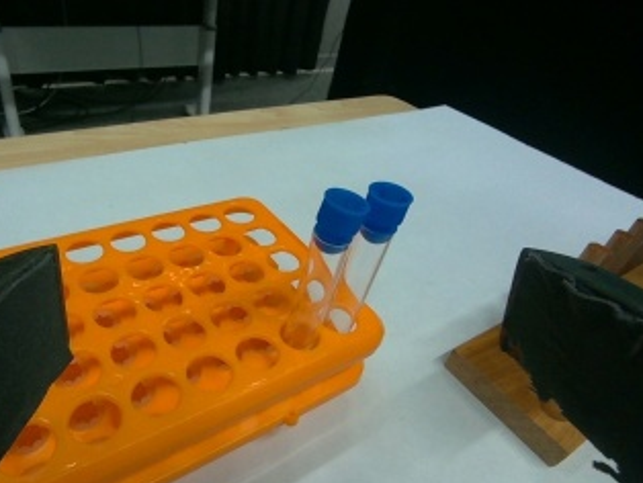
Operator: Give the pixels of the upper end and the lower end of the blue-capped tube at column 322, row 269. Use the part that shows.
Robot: column 348, row 190 and column 297, row 348
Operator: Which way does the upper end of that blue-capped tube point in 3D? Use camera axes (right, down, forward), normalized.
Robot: [0.22, -0.74, -0.63]
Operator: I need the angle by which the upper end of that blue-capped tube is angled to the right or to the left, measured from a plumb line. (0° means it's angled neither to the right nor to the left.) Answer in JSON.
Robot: {"direction": "none", "degrees": 0}
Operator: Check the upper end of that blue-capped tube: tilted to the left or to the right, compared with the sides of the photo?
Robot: Right.
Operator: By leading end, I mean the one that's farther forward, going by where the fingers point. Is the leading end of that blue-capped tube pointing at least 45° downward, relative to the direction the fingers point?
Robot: Yes.
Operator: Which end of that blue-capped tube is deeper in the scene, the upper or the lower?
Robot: Lower.
